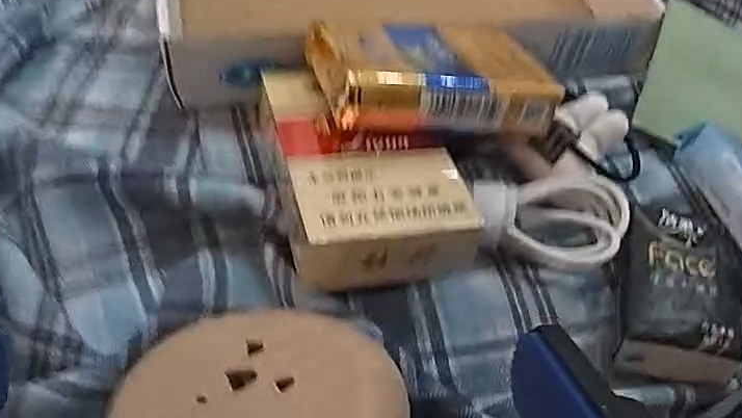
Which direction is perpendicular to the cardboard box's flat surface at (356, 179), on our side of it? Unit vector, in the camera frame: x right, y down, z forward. [0.15, -0.71, -0.68]
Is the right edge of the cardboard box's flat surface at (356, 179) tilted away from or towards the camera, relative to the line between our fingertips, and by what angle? 1° away.
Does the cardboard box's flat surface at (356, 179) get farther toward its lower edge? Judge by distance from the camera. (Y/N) N
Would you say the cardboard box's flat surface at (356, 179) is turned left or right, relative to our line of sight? Right.
